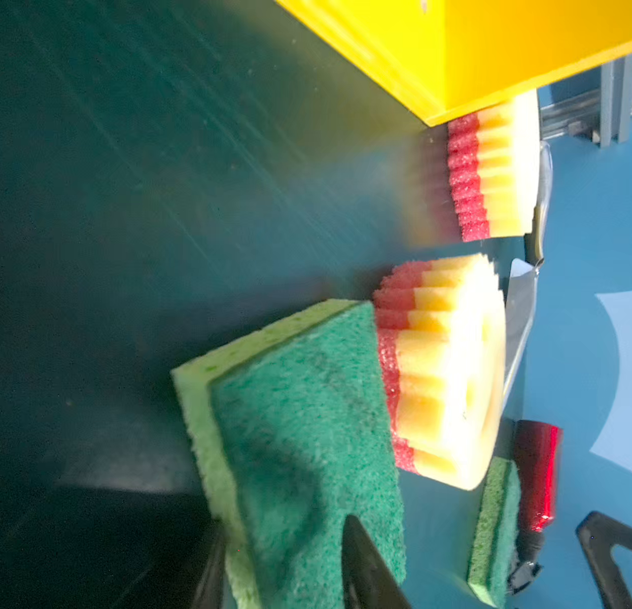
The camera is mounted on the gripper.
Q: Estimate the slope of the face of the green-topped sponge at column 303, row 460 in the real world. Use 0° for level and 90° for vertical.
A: 4 degrees
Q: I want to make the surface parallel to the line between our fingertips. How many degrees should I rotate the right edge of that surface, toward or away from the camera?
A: turn it 43 degrees toward the camera
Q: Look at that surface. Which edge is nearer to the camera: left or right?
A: left
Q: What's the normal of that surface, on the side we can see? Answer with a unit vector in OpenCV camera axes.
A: (0.76, -0.05, -0.65)
